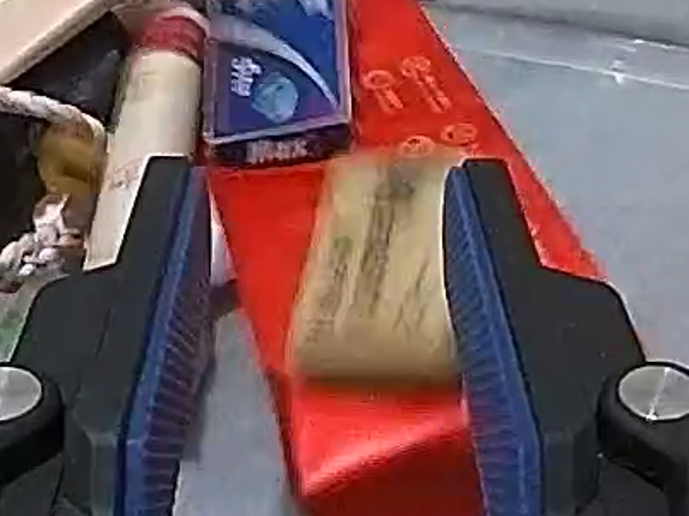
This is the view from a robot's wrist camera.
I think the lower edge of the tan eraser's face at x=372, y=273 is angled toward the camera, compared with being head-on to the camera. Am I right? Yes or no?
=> yes
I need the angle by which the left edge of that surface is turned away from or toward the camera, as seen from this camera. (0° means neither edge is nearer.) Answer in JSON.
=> {"direction": "away", "degrees": 10}
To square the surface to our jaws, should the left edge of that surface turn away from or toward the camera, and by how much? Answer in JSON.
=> {"turn": "toward", "degrees": 11}
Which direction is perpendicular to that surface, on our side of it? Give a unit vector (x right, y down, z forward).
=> (-0.16, -0.55, -0.82)
